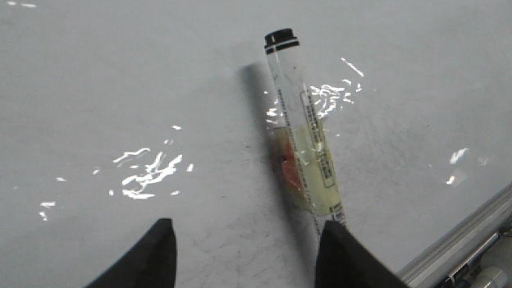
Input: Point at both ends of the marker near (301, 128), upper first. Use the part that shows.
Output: (277, 31) and (327, 226)
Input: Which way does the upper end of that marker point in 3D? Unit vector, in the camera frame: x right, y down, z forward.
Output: [-0.26, -0.96, -0.13]
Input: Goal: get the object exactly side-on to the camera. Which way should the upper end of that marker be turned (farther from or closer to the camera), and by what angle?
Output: Turn it farther from the camera by 8°
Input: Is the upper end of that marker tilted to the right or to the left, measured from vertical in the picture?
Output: To the left
